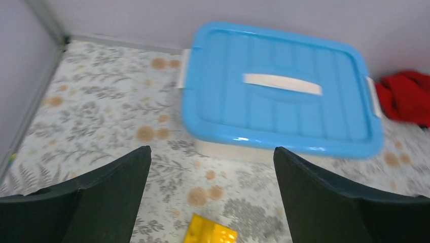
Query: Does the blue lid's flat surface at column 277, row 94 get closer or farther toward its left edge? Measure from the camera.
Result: Closer
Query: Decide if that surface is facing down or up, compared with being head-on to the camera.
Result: Up
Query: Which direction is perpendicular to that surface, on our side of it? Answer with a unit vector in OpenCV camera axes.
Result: [0.13, -0.43, -0.89]
